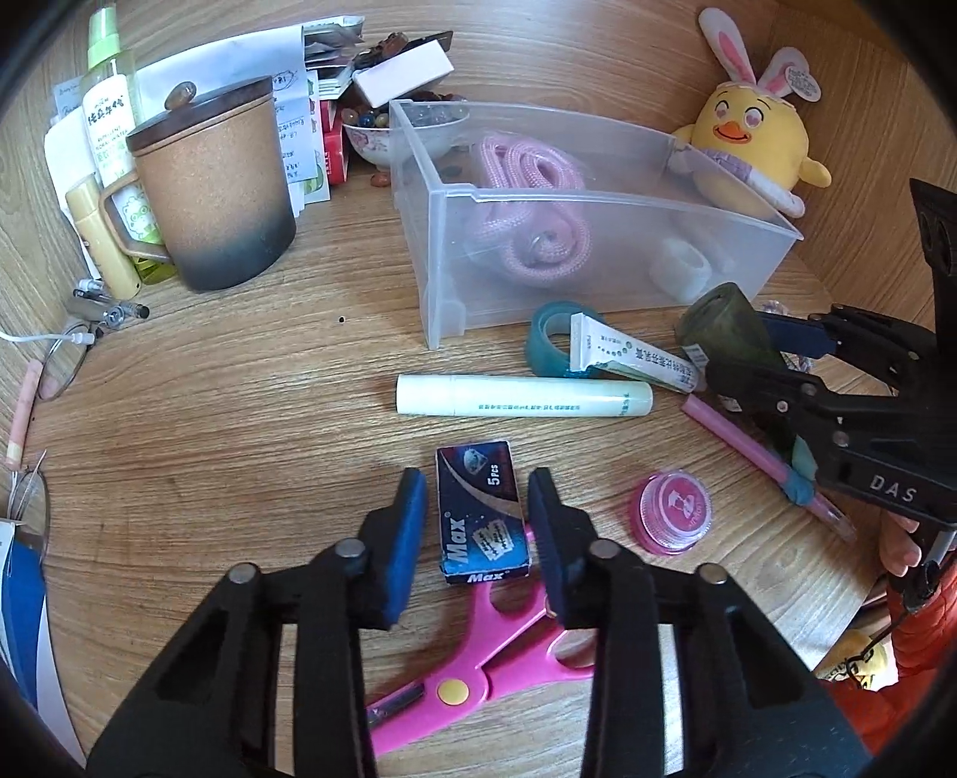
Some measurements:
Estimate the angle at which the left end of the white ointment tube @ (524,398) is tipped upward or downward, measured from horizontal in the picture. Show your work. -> Ends: left (396,393); right (652,401)
Result: upward by 2°
